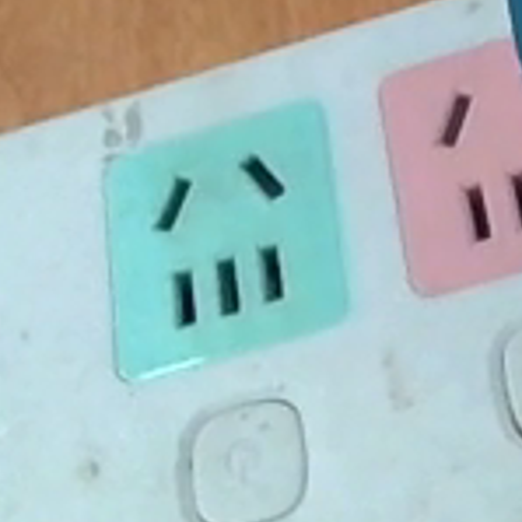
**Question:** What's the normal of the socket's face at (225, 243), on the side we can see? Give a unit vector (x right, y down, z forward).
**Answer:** x=-0.40, y=-0.32, z=-0.86

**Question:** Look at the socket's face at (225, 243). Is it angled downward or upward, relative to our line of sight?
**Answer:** up

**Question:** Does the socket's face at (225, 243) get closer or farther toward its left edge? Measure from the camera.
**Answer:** farther

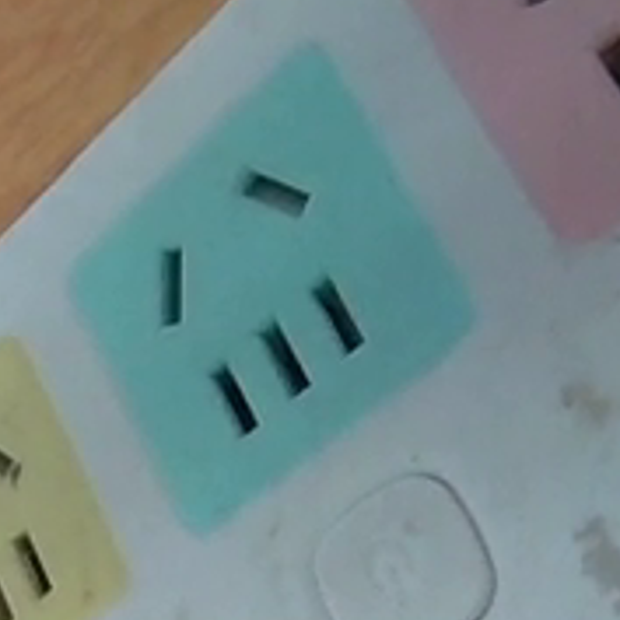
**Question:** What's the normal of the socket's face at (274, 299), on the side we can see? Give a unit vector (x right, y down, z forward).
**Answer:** x=-0.49, y=-0.21, z=-0.85

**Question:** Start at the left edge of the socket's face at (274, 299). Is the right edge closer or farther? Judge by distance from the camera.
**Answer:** closer

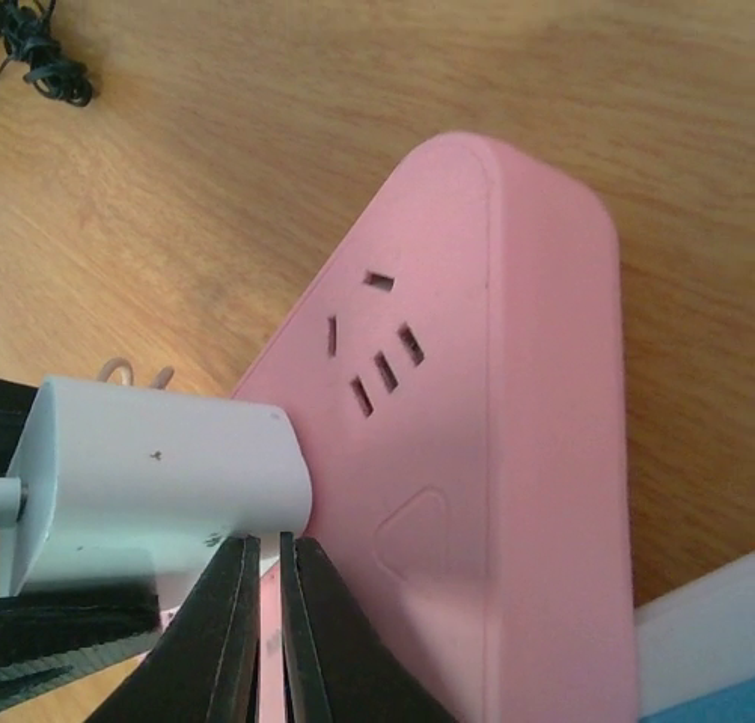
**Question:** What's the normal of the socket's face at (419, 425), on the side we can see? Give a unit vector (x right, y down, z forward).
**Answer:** x=-0.72, y=-0.18, z=-0.67

